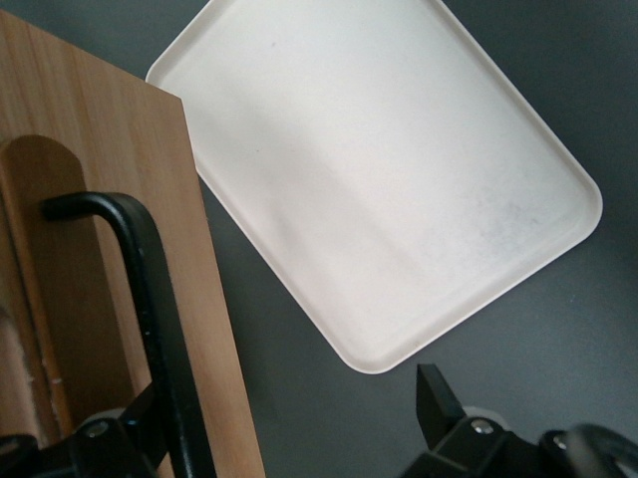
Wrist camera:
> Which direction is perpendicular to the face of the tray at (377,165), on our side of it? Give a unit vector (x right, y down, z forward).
(-0.24, 0.11, -0.97)
